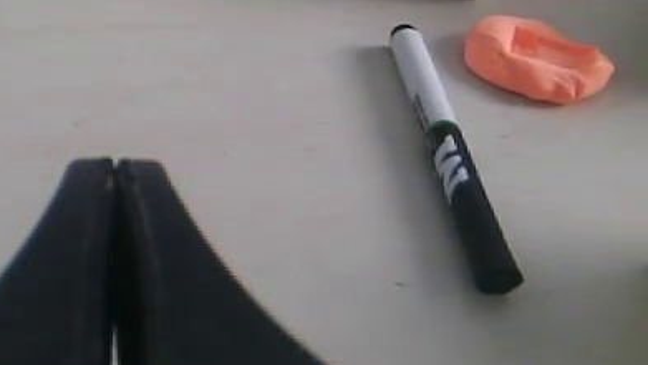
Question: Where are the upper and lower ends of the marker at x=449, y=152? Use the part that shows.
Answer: x=398, y=25 and x=504, y=293

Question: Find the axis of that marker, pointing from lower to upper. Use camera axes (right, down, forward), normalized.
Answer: x=-0.14, y=-0.74, z=0.66

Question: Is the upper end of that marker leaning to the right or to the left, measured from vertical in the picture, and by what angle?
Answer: Left by 22°

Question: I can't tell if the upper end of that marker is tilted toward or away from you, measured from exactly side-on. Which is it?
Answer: Away

